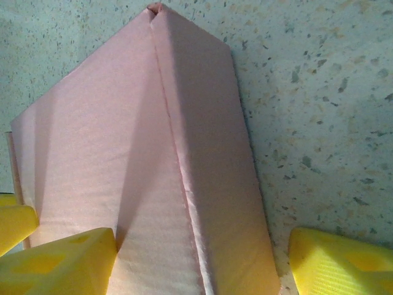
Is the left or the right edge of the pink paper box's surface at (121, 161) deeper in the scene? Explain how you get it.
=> Normal (right, down, forward): [-0.60, 0.09, -0.79]
Result: The left edge.
